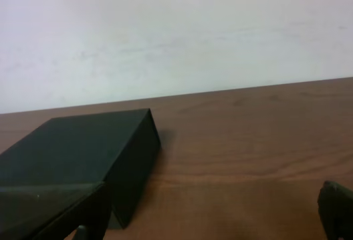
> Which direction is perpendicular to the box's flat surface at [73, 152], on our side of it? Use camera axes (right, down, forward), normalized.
(-0.22, -0.85, -0.48)
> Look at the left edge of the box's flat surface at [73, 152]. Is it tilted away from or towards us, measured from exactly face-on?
Away from us.
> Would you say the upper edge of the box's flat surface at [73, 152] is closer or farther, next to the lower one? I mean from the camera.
Farther.
